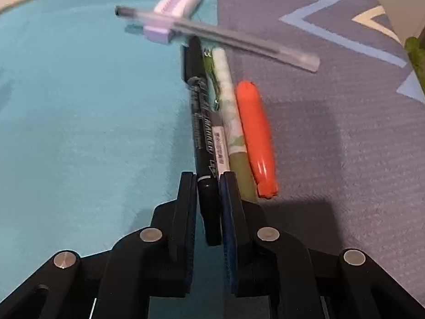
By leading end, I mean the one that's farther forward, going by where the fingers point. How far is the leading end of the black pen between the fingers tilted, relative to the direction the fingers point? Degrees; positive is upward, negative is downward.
35
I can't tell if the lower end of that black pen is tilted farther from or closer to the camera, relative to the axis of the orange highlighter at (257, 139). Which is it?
closer
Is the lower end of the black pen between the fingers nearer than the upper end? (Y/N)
Y
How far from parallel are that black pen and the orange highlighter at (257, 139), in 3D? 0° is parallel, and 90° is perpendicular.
9°
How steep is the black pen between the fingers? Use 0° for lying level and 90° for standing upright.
7°
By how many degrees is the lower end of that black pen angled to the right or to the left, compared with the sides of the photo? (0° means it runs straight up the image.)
6° right
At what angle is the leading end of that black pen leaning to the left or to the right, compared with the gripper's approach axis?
7° left
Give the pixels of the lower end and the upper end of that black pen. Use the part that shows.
(214, 245) and (191, 36)
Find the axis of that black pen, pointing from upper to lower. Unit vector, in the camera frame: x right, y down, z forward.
x=0.11, y=0.87, z=-0.48
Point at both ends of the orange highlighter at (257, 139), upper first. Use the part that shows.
(245, 80) and (268, 197)
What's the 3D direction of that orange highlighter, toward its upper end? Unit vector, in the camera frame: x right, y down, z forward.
x=-0.11, y=-0.93, z=0.35
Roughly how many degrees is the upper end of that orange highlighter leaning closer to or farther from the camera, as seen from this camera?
24° farther
